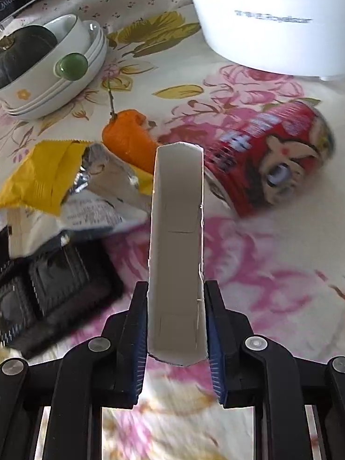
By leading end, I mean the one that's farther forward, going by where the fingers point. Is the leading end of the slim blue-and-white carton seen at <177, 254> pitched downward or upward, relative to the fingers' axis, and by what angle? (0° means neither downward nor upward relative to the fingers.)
51 degrees up
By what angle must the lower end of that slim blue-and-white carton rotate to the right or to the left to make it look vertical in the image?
Turn it 2 degrees right
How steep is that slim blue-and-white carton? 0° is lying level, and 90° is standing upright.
2 degrees
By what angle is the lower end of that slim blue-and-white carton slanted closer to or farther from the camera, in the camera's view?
20 degrees closer
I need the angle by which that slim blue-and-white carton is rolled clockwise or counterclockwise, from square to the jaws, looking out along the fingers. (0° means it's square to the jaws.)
2 degrees CW
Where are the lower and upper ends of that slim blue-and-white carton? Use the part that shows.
<174, 366> and <180, 142>
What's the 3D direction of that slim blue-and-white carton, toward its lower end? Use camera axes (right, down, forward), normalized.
x=-0.03, y=0.93, z=-0.37
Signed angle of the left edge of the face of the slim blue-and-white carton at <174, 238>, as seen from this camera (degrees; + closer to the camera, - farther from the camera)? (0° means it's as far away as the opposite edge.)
5
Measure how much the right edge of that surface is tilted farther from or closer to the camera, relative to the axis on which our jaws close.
5 degrees farther
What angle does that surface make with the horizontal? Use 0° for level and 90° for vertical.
21 degrees
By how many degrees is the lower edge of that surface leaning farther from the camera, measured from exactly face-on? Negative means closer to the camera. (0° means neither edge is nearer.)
-20
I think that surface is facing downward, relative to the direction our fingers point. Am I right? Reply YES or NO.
NO
